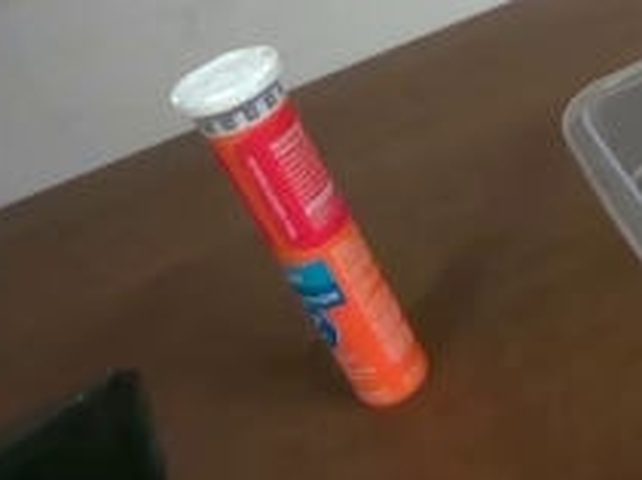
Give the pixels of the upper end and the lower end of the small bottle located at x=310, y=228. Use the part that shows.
x=216, y=58 and x=405, y=397
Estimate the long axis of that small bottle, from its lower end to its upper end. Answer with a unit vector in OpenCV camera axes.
[-0.41, -0.74, -0.54]
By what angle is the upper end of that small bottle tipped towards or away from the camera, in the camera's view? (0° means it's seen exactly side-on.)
towards the camera by 33 degrees
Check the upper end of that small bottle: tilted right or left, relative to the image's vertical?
left
